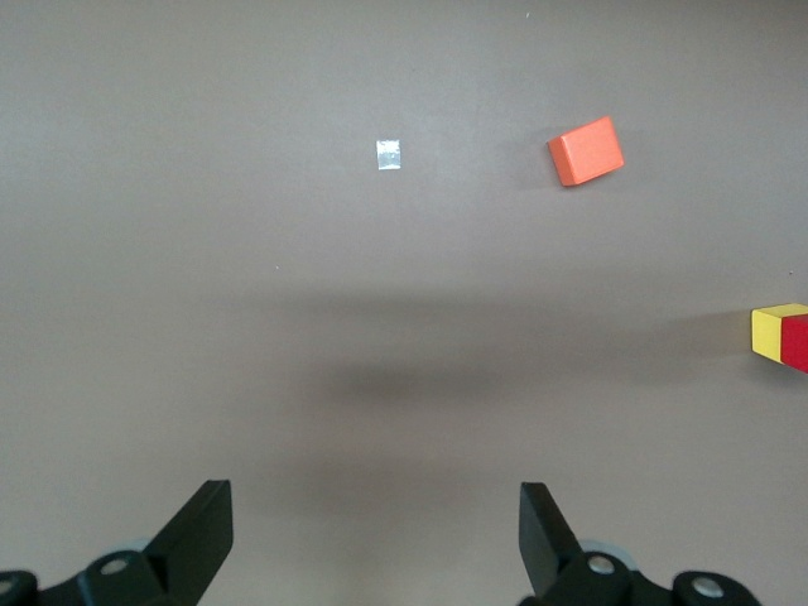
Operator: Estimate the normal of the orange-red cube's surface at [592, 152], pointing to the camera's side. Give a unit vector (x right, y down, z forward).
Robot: [-0.05, 0.24, -0.97]
